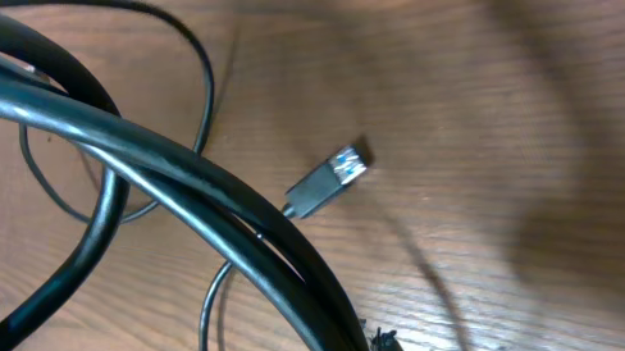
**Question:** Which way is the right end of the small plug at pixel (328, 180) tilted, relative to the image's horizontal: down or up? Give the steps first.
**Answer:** Ends: right (372, 146); left (284, 214)
Result: Up.

